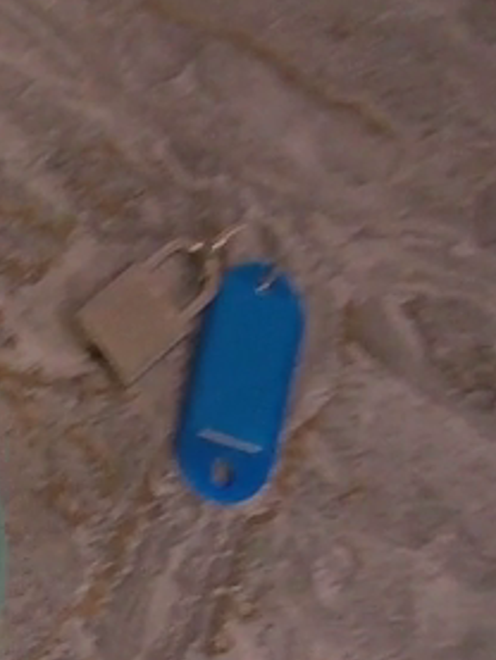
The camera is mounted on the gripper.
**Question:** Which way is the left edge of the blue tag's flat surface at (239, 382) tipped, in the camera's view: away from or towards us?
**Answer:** towards us

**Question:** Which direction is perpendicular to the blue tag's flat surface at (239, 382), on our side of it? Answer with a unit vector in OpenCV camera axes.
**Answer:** x=0.58, y=-0.14, z=-0.80

